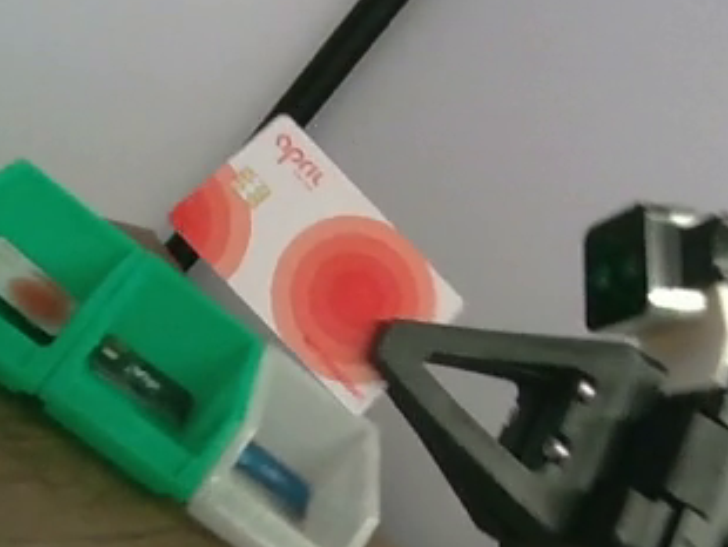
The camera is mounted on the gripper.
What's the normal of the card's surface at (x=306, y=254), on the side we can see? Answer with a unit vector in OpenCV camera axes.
(0.24, -0.28, -0.93)
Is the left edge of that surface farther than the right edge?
no
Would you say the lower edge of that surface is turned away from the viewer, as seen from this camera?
no
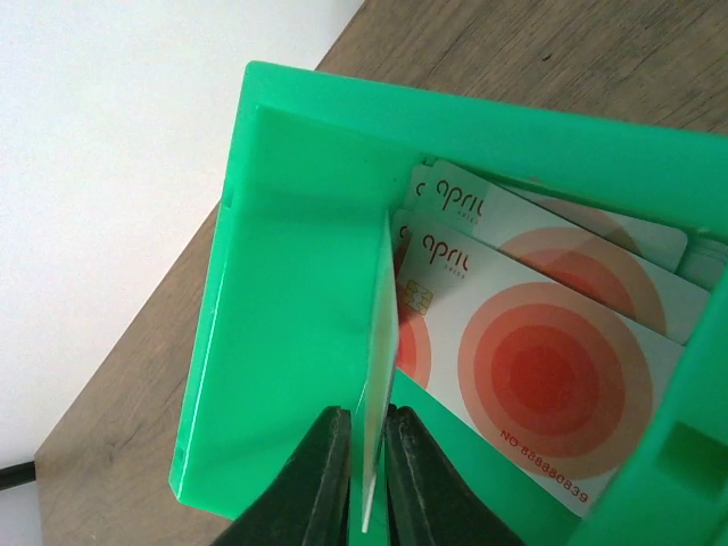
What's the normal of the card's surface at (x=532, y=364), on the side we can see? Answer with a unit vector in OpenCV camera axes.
(-0.69, 0.03, -0.72)
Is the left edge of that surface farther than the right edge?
yes
